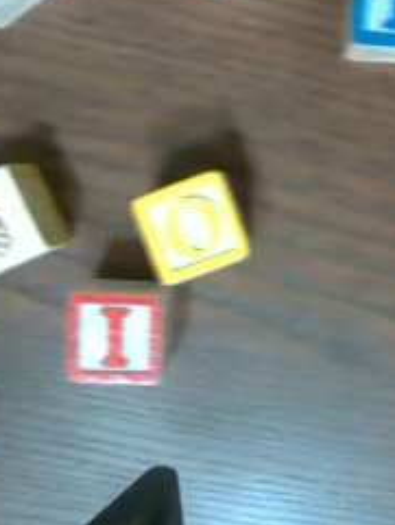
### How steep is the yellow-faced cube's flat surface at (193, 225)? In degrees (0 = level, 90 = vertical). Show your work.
Normal (right, down, forward): (-0.07, 0.12, -0.99)
Up: (-0.11, 0.12, -0.99)
Result: 2°

